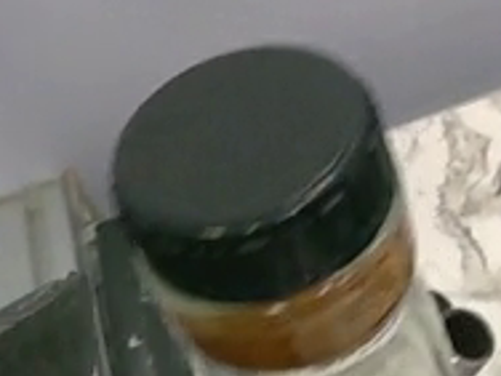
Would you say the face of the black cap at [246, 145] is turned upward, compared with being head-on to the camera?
yes
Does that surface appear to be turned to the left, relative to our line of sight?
yes
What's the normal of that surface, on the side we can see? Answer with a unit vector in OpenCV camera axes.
[-0.31, -0.65, -0.69]
